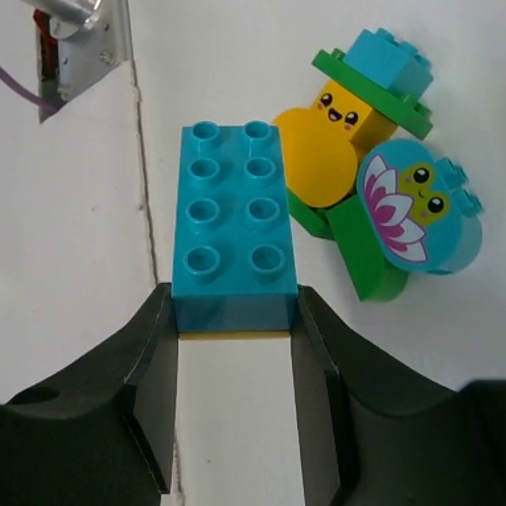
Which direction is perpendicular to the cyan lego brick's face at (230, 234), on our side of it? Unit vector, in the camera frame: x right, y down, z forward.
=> [-0.01, -0.56, -0.83]
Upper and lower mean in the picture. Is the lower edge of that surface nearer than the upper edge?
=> Yes
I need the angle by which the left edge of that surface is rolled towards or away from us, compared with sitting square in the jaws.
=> 2 degrees away from us
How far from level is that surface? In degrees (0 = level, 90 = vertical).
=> 44 degrees
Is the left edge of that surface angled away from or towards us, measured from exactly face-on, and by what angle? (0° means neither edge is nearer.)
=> 3 degrees away from us
